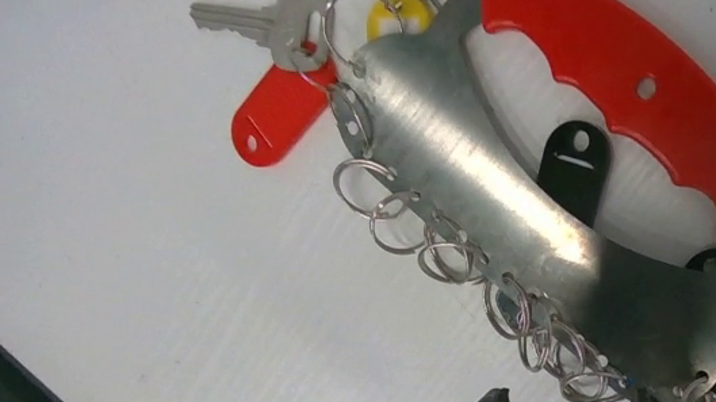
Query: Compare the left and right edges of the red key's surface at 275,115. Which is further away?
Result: left
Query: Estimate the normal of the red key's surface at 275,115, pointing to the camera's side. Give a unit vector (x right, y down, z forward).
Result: [-0.56, 0.08, -0.83]
